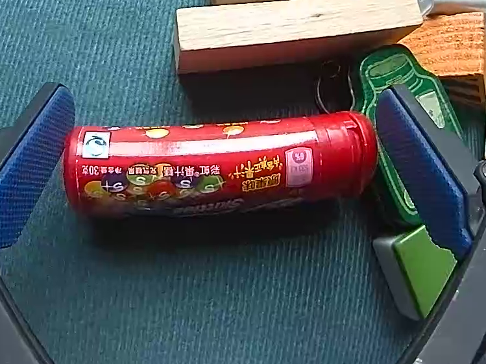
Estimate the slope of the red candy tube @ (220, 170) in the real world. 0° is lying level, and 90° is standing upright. 4 degrees.
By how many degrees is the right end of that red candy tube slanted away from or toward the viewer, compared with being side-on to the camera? 4 degrees away.
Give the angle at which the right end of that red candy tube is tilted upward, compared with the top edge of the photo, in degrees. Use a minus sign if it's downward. 3
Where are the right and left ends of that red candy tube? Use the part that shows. (377, 151) and (62, 169)
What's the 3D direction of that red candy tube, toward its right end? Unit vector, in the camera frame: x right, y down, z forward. (0.99, -0.07, 0.11)
